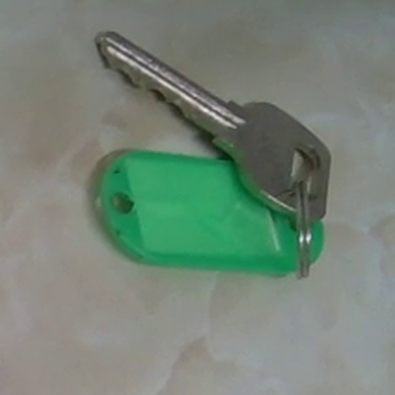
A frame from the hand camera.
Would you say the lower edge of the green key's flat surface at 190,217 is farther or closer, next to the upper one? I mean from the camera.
closer
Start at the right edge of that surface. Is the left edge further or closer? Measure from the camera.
closer
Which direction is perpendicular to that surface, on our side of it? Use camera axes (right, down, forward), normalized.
(0.65, -0.42, -0.63)
